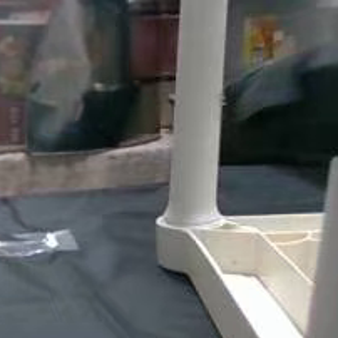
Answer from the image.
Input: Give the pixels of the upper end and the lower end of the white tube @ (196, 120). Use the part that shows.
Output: (202, 0) and (190, 227)
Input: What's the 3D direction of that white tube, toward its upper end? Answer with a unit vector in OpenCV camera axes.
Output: (0.02, -0.98, -0.22)
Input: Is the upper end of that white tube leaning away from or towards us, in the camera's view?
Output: Towards.
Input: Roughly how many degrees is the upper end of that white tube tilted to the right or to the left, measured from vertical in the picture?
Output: Right by 3 degrees.
